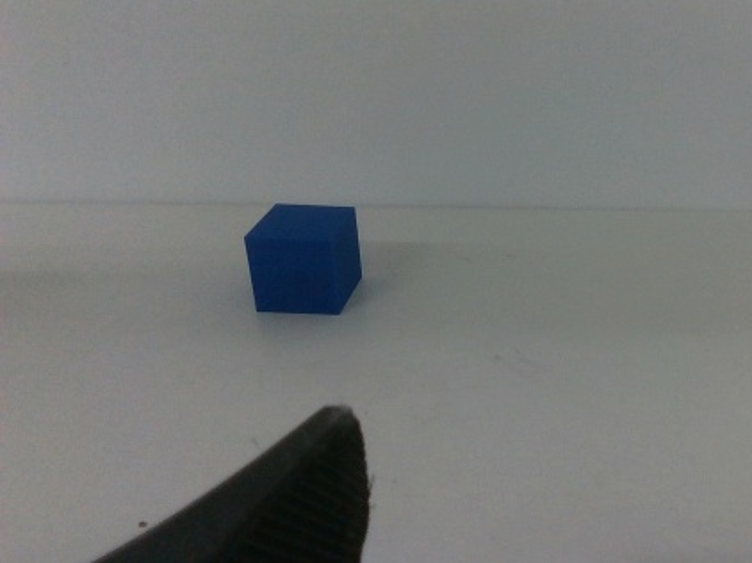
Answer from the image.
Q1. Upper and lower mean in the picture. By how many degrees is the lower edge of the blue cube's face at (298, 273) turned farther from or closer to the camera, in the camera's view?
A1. Farther by 31°.

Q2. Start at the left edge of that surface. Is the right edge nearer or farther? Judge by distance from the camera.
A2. Nearer.

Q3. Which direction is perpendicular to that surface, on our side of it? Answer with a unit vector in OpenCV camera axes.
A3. (-0.22, 0.50, -0.84)

